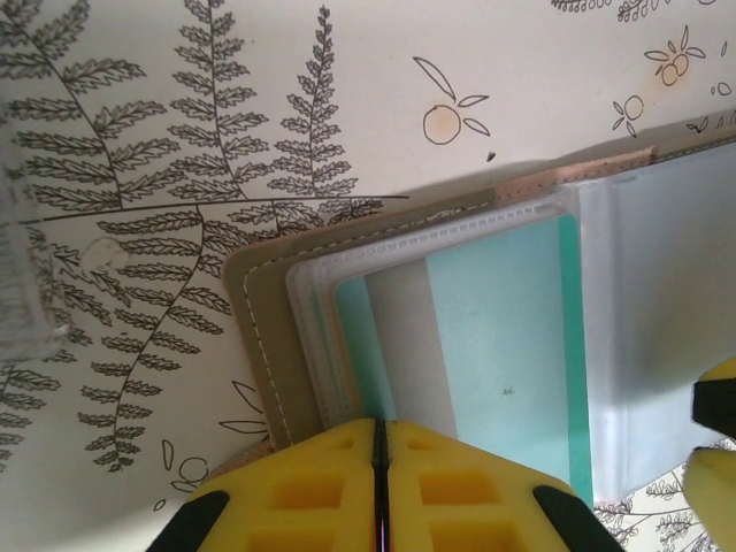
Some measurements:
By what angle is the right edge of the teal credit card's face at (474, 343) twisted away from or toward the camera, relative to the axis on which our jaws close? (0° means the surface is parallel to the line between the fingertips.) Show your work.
Normal (right, down, forward): [0.28, 0.21, -0.94]
Line between the fingertips: [1.00, -0.02, -0.02]
Result: 17° away
